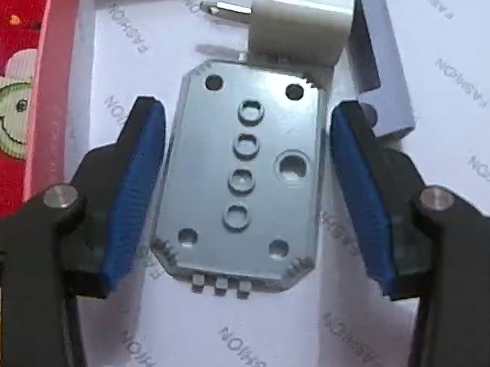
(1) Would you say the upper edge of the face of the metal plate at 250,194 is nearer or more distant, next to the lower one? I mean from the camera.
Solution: more distant
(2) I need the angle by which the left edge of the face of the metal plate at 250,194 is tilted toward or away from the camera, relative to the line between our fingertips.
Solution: away by 1°
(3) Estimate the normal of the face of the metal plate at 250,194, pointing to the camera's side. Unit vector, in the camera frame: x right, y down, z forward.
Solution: x=0.01, y=-0.20, z=-0.98
